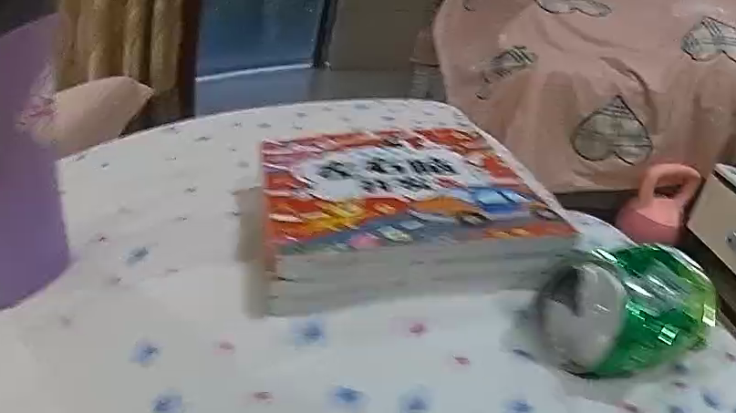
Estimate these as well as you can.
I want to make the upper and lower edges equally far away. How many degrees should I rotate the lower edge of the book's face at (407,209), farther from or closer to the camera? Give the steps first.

Normal (right, down, forward): [0.07, -0.90, -0.43]
Result: Turn it farther from the camera by 64 deg.

